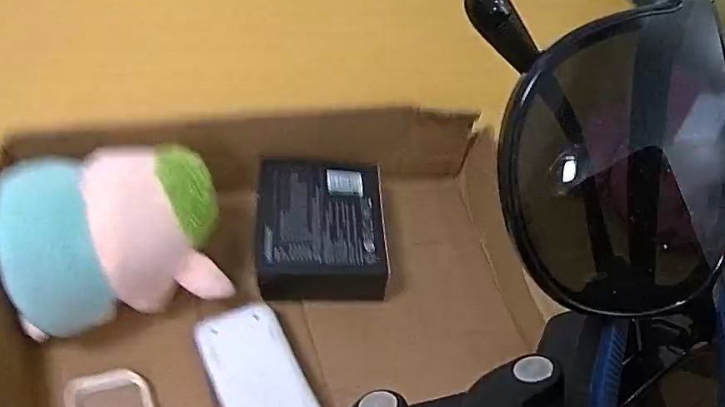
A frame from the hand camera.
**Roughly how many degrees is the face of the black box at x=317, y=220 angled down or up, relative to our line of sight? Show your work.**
Normal (right, down, forward): [0.10, -0.58, -0.81]
Result: 33° up.

